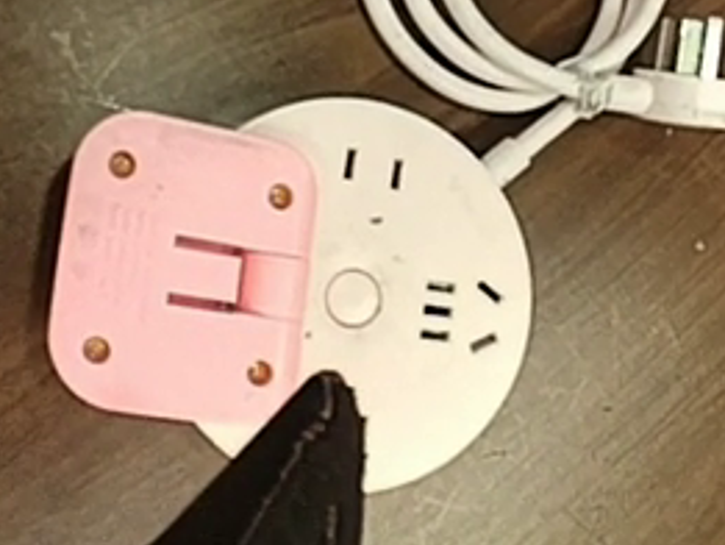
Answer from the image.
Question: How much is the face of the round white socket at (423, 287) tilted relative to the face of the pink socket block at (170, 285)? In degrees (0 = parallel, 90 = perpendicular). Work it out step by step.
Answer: Normal (right, down, forward): x=0.35, y=0.04, z=-0.94
Other normal: x=0.34, y=0.03, z=-0.94
Result: 0°

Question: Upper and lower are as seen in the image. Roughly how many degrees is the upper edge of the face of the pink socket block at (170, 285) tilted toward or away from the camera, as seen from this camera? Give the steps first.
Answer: Normal (right, down, forward): x=0.34, y=0.03, z=-0.94
Result: Toward the camera by 3°

